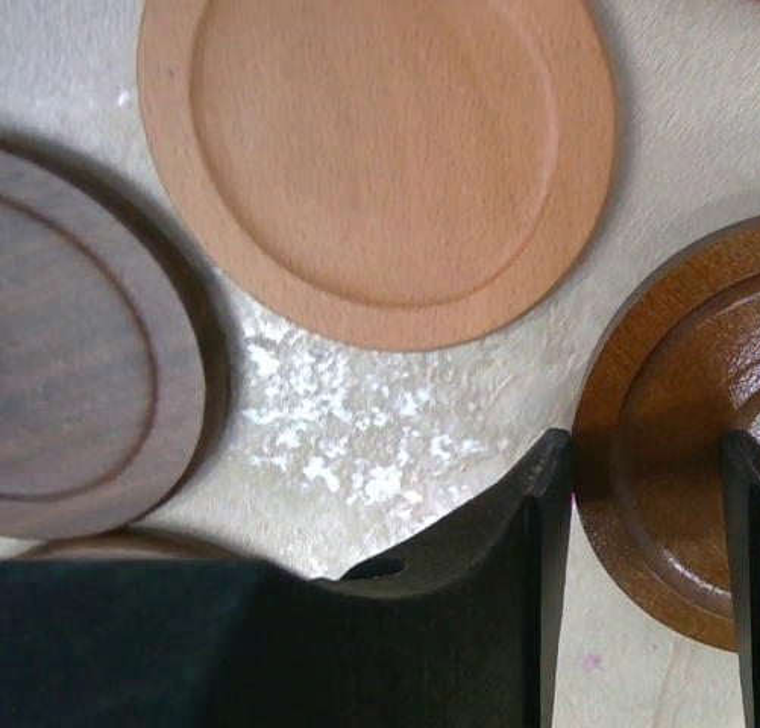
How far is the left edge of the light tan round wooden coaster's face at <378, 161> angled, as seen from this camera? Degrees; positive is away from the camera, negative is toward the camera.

19

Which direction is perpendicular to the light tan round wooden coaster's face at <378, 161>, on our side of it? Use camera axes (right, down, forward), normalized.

x=-0.32, y=0.29, z=-0.90

